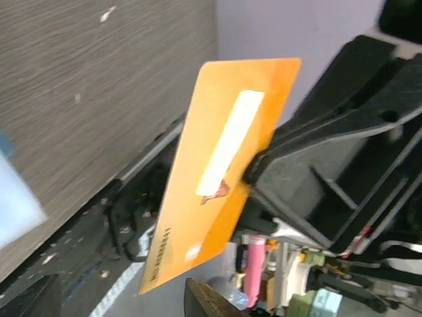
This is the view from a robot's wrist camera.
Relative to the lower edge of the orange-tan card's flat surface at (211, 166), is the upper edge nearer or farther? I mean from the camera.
nearer
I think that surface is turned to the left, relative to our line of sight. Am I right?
no
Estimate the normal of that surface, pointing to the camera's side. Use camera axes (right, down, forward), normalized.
x=0.73, y=0.45, z=-0.52
